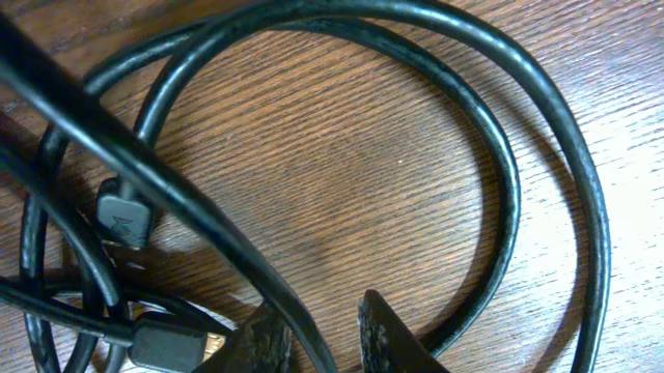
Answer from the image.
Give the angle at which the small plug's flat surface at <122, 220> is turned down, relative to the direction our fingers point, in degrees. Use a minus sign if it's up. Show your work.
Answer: Normal (right, down, forward): x=0.09, y=0.58, z=-0.81
Fingers: x=0.01, y=-0.44, z=0.90
Result: 9
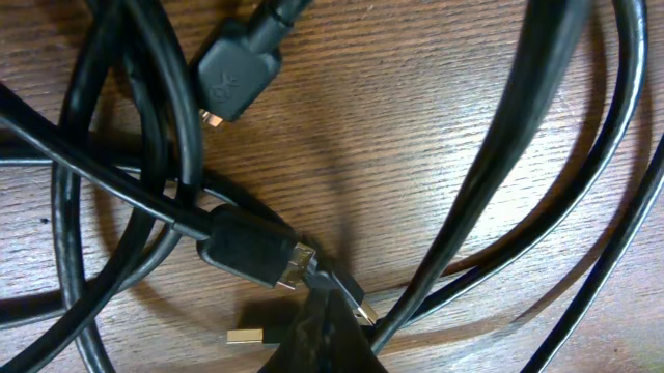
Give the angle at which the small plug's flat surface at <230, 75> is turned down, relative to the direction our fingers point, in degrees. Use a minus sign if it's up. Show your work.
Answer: Normal (right, down, forward): x=0.08, y=0.71, z=-0.70
Fingers: x=0.01, y=-0.44, z=0.90
Result: 20
